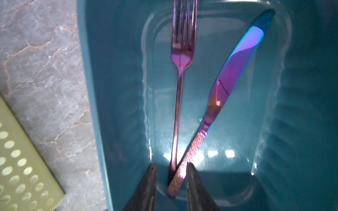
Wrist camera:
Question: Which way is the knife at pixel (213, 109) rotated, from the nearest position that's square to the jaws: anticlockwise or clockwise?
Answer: Clockwise.

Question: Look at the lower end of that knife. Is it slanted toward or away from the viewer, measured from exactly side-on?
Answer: Away.

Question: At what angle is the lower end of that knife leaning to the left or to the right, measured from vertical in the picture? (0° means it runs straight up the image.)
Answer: 27° left.

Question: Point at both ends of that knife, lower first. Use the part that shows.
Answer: (169, 196) and (265, 8)

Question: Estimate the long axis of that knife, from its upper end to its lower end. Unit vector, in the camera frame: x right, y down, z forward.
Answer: x=-0.37, y=0.88, z=0.30

